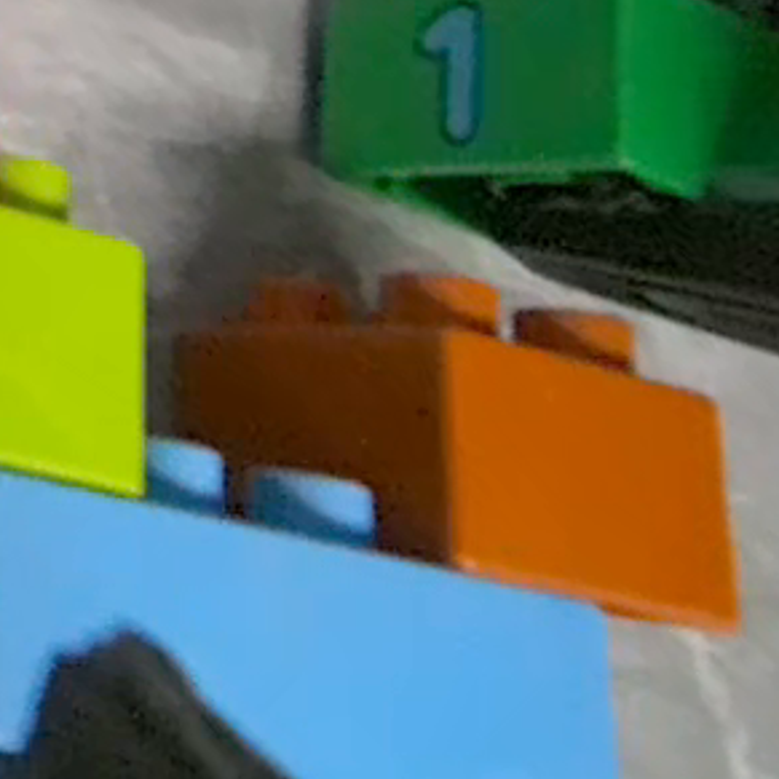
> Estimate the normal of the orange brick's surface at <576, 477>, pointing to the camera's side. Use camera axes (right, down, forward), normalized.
[0.74, -0.04, -0.67]
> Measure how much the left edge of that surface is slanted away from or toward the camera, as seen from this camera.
52 degrees toward the camera
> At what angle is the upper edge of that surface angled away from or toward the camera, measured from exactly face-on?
2 degrees away from the camera
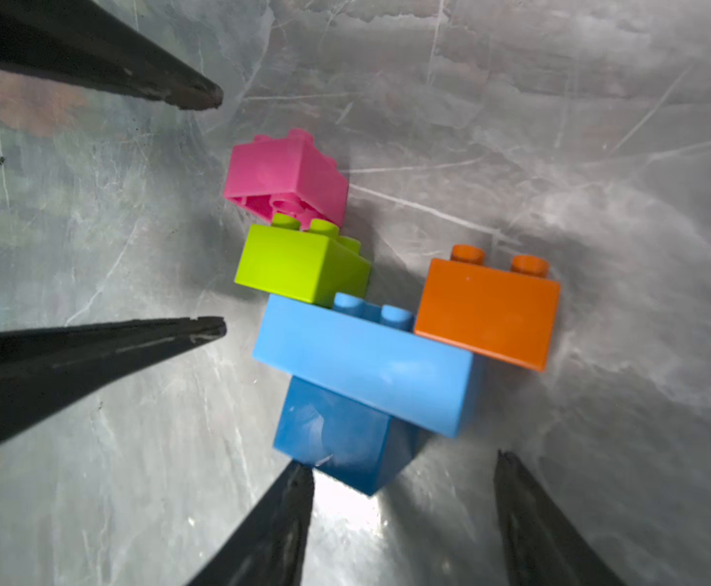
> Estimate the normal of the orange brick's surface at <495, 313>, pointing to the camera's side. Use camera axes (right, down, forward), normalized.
[-0.37, -0.19, -0.91]
